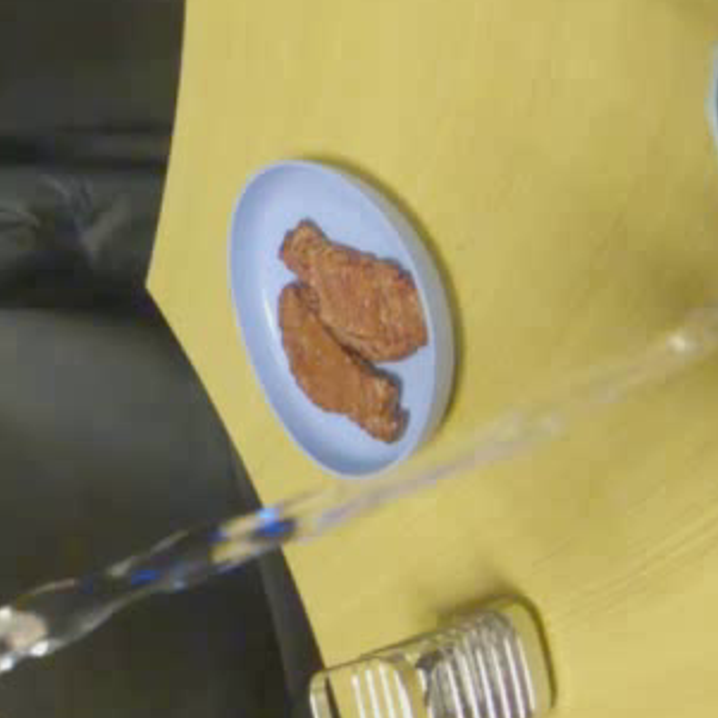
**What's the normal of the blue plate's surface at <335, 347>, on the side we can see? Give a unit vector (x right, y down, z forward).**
x=-0.82, y=0.18, z=-0.54

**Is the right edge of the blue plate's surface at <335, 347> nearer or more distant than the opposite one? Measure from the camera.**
Nearer.

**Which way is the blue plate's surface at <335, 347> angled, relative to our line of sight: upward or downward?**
Down.

